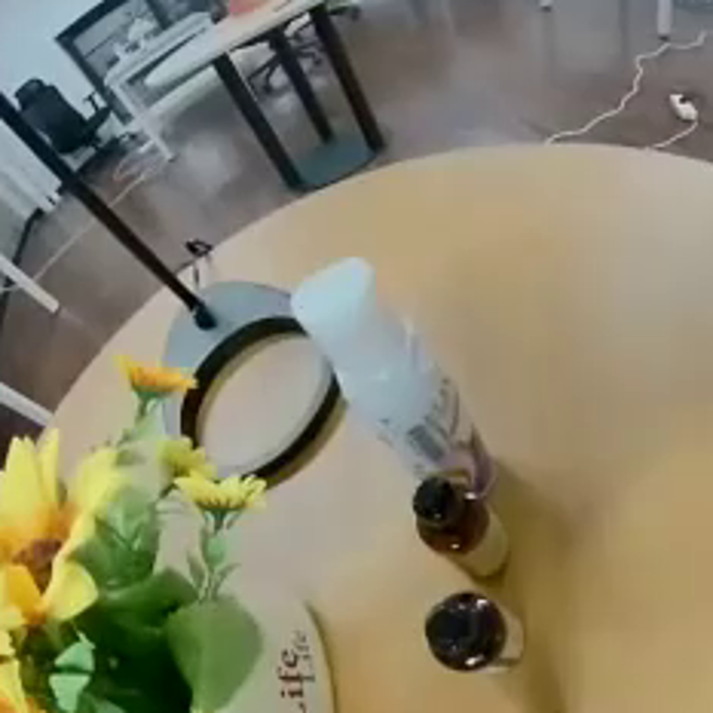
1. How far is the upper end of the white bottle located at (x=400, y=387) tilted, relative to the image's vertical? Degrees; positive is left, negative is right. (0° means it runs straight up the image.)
38
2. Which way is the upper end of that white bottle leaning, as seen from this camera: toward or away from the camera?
Toward the camera.
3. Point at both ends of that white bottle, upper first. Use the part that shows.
(x=313, y=274) and (x=483, y=492)
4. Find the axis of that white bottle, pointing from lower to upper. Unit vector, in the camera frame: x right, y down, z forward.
x=-0.53, y=-0.65, z=-0.54
